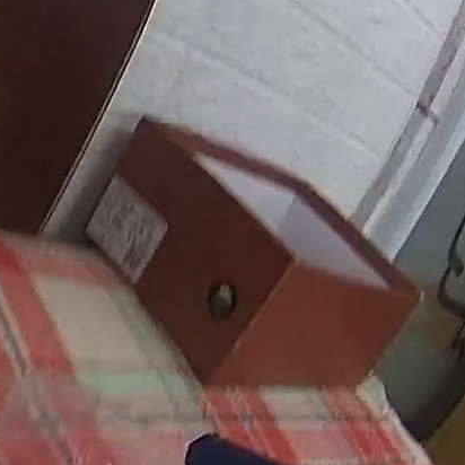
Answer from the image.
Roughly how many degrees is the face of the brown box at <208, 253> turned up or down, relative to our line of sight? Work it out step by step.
Normal (right, down, forward): (-0.54, -0.11, -0.84)
Result: 7 degrees up

